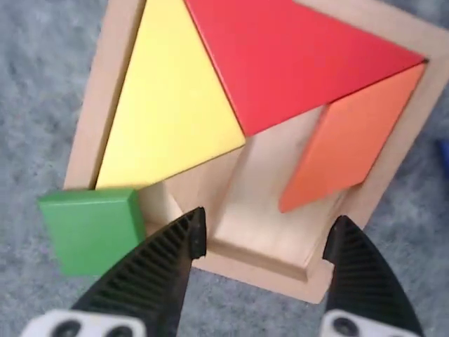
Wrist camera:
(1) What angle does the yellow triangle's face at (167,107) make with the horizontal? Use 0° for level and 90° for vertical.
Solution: 2°
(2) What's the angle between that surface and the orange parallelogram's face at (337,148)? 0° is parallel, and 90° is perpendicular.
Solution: 2°
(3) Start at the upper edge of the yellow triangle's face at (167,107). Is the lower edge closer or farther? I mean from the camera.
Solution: Farther
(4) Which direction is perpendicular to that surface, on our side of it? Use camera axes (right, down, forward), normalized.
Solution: (-0.05, 0.32, -0.95)
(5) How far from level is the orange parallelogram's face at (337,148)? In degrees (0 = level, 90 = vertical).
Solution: 4°
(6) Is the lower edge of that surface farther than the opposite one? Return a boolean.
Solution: True
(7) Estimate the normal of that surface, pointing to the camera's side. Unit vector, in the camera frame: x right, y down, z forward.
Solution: (-0.05, 0.36, -0.93)
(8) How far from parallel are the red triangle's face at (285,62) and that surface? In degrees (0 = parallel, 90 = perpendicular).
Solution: 4°
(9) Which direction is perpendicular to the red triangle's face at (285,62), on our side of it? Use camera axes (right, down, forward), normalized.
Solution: (-0.01, 0.30, -0.95)
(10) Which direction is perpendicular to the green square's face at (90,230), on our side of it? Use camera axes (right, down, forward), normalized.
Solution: (-0.03, 0.36, -0.93)
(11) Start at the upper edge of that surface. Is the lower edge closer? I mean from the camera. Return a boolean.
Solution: False
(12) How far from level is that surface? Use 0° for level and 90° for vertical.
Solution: 3°
